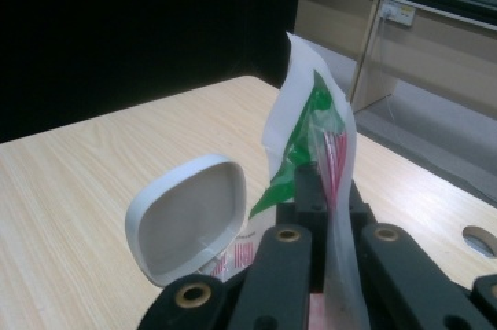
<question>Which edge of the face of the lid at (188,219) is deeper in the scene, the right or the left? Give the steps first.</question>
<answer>Normal (right, down, forward): (0.72, 0.51, -0.48)
Result: right</answer>
